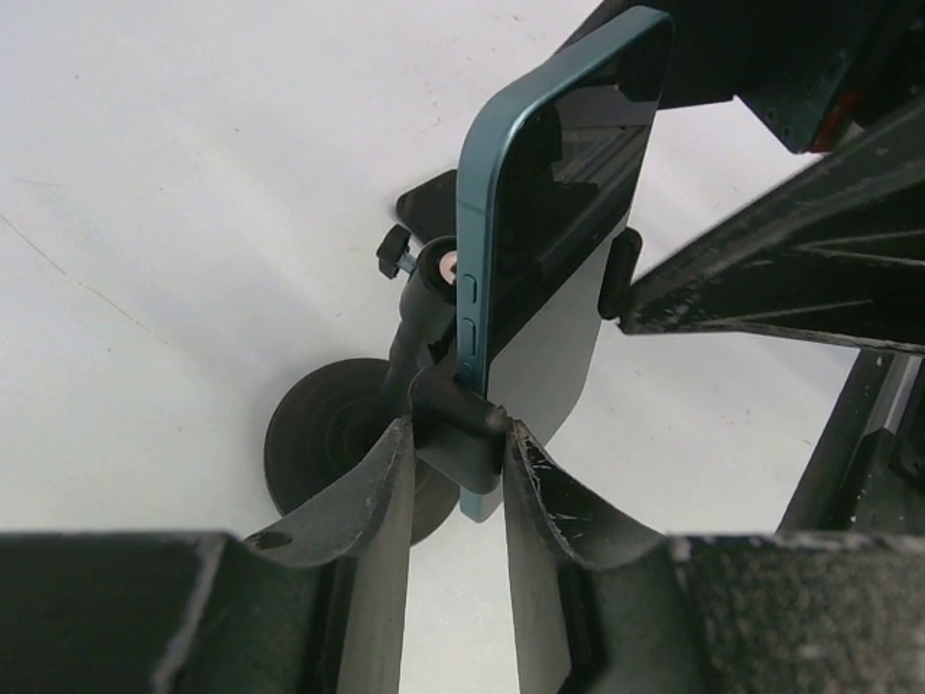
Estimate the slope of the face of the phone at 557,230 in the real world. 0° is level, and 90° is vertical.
70°.
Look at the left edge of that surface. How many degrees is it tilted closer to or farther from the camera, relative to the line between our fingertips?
Closer by 53°.
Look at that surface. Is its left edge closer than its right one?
Yes.
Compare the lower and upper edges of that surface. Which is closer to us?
Upper.
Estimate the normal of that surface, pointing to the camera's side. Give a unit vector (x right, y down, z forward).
x=0.79, y=0.44, z=-0.42
